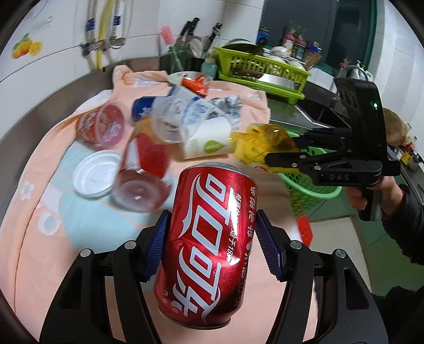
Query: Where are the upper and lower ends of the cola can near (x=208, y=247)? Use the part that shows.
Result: (x=224, y=163) and (x=190, y=327)
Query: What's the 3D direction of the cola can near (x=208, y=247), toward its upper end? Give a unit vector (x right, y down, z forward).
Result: (0.19, -0.83, 0.53)
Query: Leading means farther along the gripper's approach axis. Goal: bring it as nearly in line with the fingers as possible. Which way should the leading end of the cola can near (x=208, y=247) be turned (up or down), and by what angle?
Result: Turn it 42° down
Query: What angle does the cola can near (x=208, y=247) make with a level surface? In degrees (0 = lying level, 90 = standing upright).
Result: 14°
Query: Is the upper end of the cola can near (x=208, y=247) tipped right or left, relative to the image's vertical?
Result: Right
